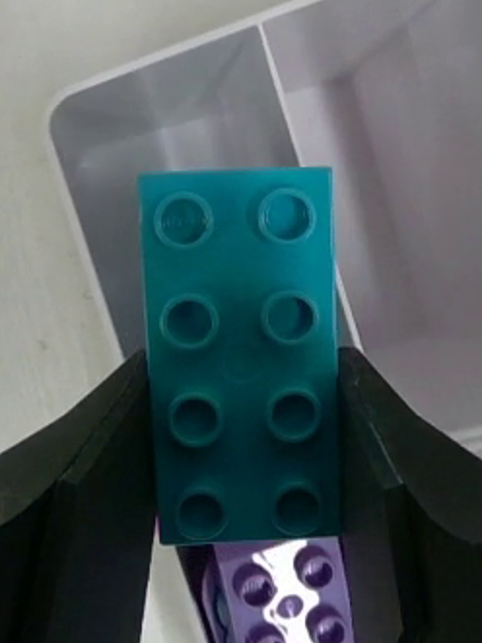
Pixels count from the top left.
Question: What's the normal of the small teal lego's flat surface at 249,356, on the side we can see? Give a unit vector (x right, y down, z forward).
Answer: x=0.00, y=0.17, z=-0.99

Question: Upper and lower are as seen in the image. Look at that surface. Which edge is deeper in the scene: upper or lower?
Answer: lower

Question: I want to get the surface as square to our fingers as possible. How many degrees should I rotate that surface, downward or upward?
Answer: turn it 45° down

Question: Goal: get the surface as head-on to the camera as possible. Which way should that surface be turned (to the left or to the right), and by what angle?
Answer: turn it 1° left

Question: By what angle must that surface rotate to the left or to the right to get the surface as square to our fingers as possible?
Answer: turn it 4° left

